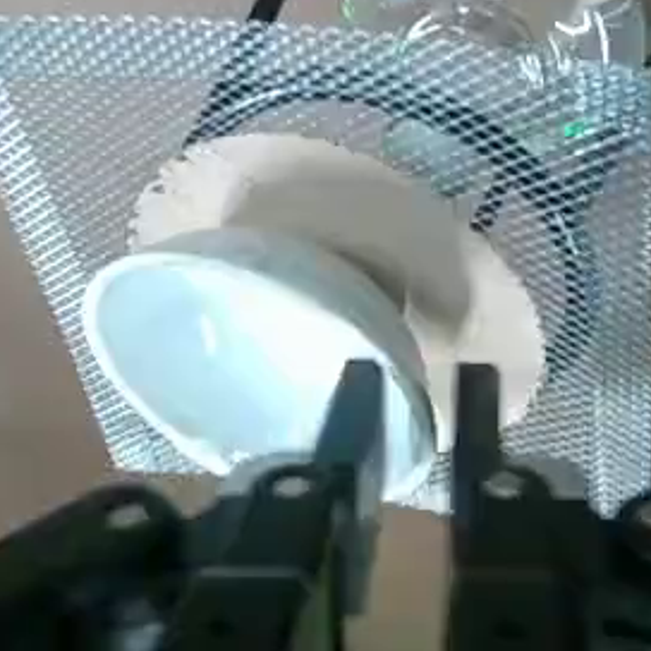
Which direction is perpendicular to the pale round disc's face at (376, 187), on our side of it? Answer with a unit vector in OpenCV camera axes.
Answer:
(-0.36, 0.65, -0.67)
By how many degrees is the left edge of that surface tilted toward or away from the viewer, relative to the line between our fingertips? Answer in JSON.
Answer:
{"direction": "away", "degrees": 14}
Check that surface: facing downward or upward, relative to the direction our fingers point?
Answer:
down
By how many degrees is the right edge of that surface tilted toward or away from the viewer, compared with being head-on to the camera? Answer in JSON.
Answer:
{"direction": "toward", "degrees": 23}
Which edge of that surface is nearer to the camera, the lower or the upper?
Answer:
upper
